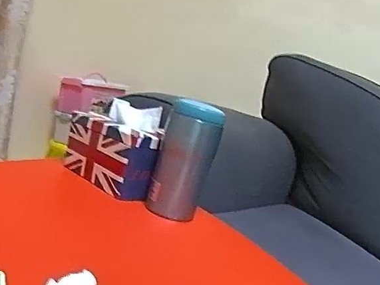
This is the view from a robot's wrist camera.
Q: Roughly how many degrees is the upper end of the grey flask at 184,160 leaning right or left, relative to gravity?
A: 0 degrees
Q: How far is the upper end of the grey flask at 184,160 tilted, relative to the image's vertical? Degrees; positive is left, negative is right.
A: -17
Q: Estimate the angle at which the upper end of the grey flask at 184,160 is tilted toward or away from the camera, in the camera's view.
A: Toward the camera by 10 degrees
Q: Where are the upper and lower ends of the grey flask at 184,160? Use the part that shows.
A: 201,102 and 166,218
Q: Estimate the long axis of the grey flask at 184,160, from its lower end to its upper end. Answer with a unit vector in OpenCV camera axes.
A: (0.29, -0.95, -0.13)
